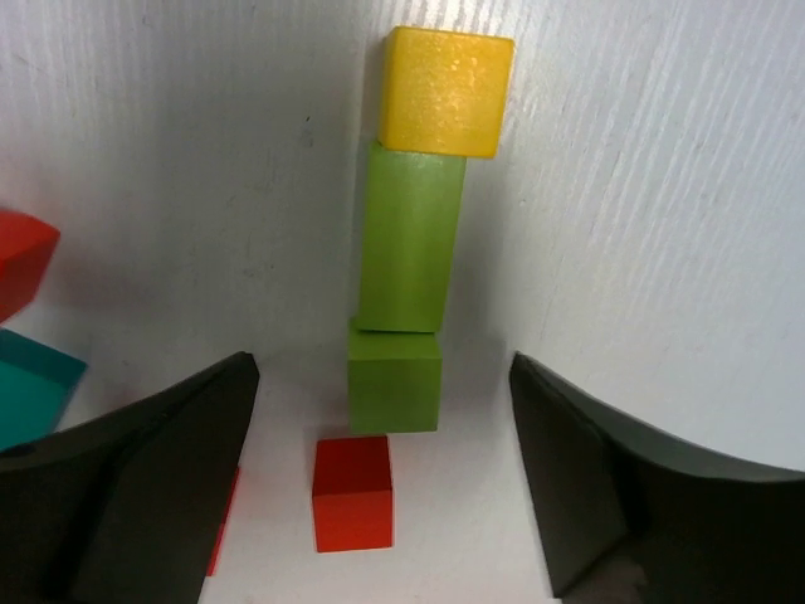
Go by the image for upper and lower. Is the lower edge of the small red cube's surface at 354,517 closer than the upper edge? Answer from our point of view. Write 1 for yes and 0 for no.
0
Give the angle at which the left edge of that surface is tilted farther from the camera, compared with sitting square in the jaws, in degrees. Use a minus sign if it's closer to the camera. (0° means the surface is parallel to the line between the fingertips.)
-5
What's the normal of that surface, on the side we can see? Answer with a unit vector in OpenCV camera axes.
x=0.08, y=0.37, z=-0.92
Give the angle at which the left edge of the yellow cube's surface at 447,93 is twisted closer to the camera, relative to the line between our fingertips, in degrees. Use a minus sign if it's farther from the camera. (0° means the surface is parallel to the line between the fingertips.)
6
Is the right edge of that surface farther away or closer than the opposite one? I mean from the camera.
Farther away
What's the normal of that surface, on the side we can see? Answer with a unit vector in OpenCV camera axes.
x=0.10, y=0.40, z=-0.91
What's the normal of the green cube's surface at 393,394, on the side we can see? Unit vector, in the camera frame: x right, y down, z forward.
x=0.09, y=0.38, z=-0.92
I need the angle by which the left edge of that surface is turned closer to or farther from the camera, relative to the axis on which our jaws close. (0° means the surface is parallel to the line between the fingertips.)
6 deg closer to the camera
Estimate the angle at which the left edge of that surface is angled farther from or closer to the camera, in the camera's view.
5 deg closer to the camera
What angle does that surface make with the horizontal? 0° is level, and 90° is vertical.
2 deg
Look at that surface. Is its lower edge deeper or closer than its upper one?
Deeper
